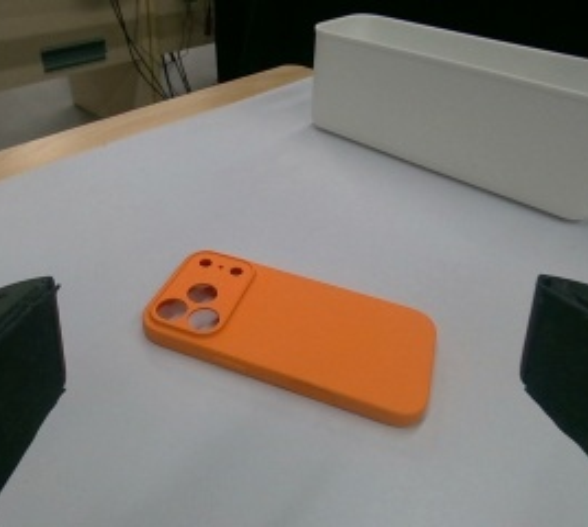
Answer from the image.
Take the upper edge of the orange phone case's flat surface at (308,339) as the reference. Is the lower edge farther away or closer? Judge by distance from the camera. closer
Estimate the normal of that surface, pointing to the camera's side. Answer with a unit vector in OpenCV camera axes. x=0.11, y=-0.76, z=-0.64
